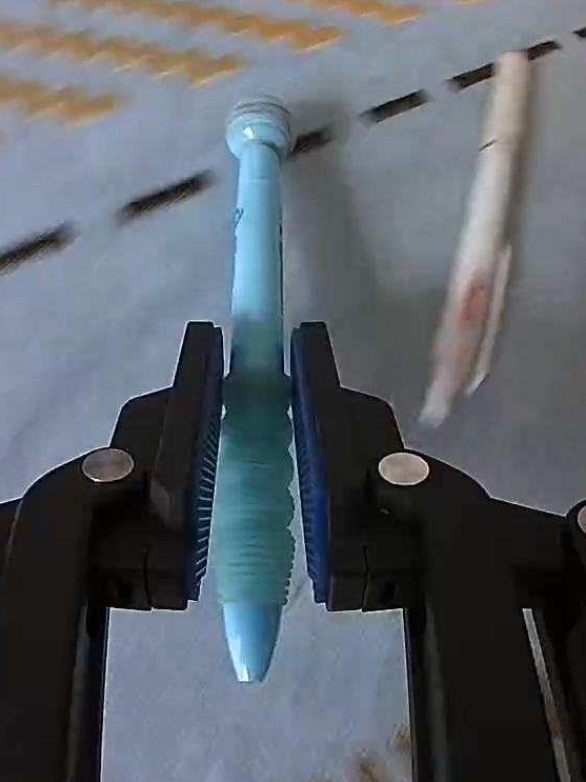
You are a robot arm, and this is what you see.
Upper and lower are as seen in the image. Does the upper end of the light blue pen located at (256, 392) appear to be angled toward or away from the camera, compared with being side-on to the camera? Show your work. Ends: upper (262, 98); lower (248, 682)
Axis, lower to upper (right, down, forward): [-0.01, -0.92, 0.39]
Result: Away.
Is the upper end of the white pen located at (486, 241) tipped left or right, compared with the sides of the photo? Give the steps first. Ends: upper (513, 51); lower (443, 429)
Result: Right.
